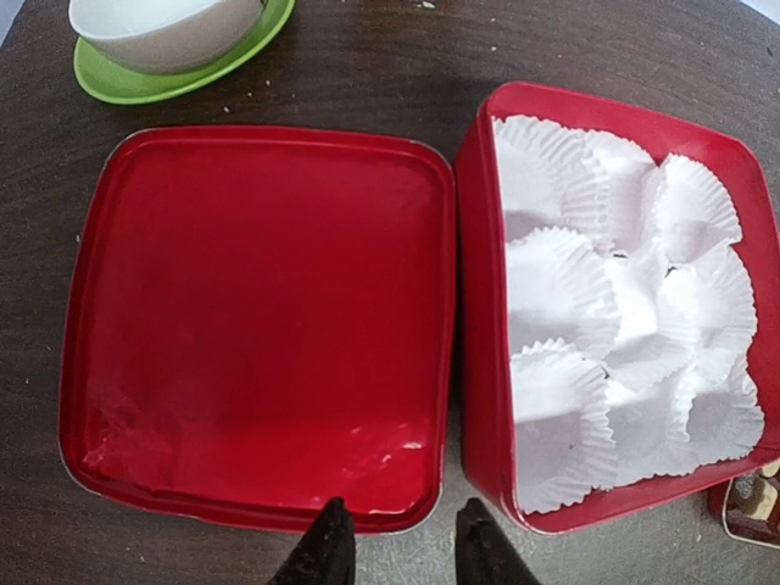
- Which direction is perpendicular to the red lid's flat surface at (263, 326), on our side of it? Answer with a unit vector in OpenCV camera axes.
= x=0.09, y=-0.19, z=-0.98
